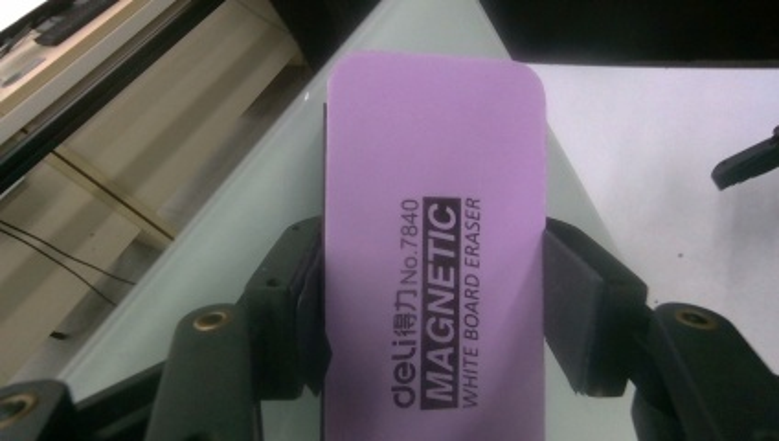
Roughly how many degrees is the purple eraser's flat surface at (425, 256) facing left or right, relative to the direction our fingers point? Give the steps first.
Normal (right, down, forward): x=0.11, y=-0.04, z=-0.99
Fingers: x=0.00, y=-0.30, z=0.95
Result: right by 7°
